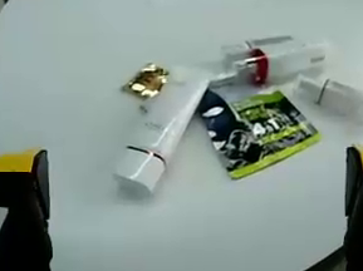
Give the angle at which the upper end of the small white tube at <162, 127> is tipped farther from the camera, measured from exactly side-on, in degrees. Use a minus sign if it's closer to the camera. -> 39
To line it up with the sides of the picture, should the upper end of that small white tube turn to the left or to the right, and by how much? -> turn it left by 30 deg
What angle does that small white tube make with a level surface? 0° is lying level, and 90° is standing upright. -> 1 deg
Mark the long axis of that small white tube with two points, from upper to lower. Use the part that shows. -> <196, 66> and <127, 188>
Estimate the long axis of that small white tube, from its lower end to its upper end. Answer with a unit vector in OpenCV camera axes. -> x=0.34, y=-0.72, z=0.60
